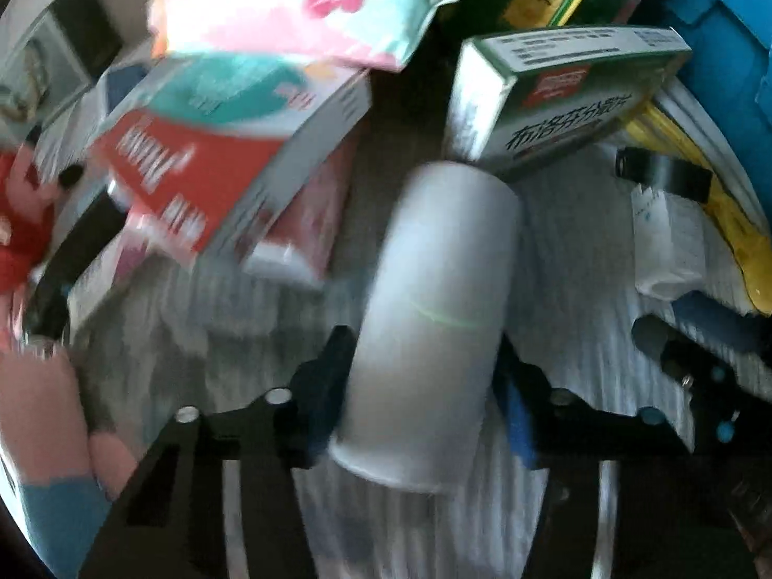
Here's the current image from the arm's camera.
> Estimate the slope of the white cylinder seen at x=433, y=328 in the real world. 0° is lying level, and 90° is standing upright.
3 degrees
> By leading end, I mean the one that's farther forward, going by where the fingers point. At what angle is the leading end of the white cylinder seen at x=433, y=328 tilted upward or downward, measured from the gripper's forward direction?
50 degrees upward
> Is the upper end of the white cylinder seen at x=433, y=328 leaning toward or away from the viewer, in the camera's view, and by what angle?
15 degrees away from the viewer
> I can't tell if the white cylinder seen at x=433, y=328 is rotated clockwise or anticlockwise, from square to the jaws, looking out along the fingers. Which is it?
Clockwise
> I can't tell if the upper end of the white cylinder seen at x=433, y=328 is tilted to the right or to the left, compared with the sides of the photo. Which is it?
To the right
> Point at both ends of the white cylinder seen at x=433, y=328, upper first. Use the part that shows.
x=468, y=166 and x=392, y=486
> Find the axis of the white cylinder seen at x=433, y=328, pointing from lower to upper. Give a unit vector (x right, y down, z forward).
(0.27, -0.92, 0.28)
